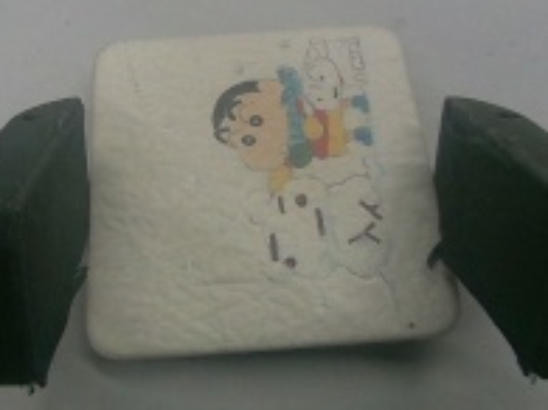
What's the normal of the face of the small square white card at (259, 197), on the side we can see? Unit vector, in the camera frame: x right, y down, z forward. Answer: (0.06, -0.29, -0.95)
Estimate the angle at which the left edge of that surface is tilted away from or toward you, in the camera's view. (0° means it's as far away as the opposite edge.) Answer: 2° toward me
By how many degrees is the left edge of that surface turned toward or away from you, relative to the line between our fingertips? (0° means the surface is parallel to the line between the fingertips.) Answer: 2° away from me
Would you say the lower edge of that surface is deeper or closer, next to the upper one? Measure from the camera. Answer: closer
